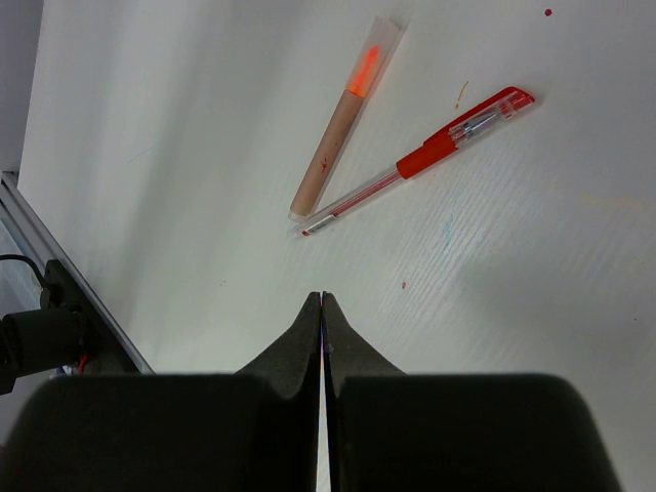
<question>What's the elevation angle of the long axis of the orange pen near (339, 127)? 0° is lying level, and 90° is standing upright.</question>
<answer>3°</answer>
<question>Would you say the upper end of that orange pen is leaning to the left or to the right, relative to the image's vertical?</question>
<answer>to the right</answer>
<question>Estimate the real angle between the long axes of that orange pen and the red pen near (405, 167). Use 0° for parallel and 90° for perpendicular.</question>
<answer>34°</answer>
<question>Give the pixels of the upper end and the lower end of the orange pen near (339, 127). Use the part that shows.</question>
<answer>(391, 21) and (293, 220)</answer>
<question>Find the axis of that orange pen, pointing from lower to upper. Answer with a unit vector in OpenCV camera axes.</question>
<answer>(0.45, -0.84, -0.30)</answer>
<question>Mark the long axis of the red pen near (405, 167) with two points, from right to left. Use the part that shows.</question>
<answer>(529, 90) and (299, 234)</answer>
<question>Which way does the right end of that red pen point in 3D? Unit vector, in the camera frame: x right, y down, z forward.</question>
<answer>(0.70, -0.40, -0.60)</answer>
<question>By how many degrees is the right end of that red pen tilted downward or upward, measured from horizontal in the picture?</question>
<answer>upward by 32°</answer>
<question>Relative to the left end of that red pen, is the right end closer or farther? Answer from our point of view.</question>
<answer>closer</answer>
